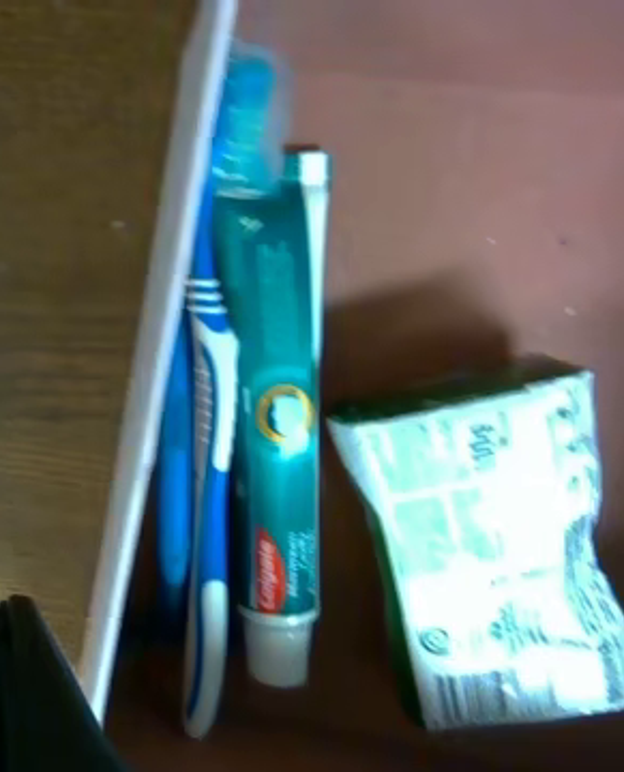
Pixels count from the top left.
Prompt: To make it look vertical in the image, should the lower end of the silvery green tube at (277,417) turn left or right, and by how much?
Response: turn it left by 1°

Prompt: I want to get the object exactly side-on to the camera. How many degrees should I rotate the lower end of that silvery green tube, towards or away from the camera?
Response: turn it towards the camera by 8°

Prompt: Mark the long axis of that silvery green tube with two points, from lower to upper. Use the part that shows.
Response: (279,686) and (273,155)

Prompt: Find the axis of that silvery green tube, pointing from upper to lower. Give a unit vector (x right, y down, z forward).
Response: x=0.01, y=1.00, z=0.08

